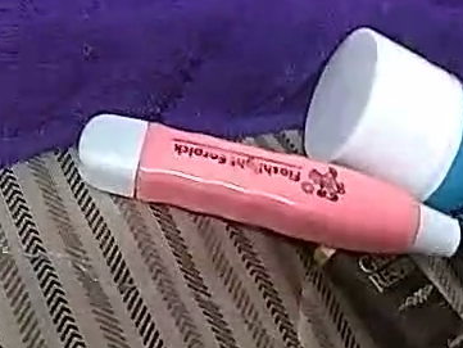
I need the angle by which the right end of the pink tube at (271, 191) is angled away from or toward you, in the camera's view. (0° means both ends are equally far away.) 8° away from me
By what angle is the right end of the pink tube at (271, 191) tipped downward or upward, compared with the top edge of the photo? 14° downward
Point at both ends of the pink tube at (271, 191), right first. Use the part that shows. (459, 243) and (78, 149)
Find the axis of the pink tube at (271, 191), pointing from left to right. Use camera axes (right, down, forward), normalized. x=0.98, y=0.21, z=0.08
